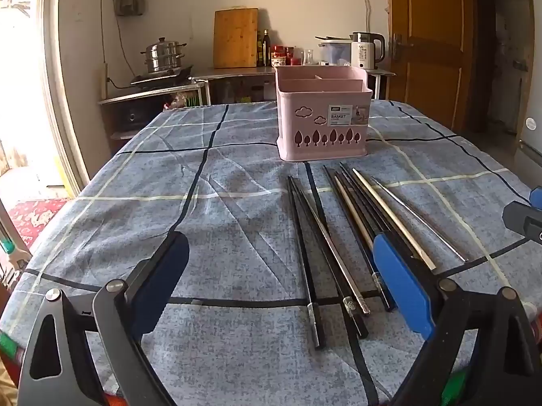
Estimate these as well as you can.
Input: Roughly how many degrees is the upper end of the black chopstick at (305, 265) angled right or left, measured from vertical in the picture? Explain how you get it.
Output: Ends: upper (288, 180); lower (320, 348)
Result: left by 11°
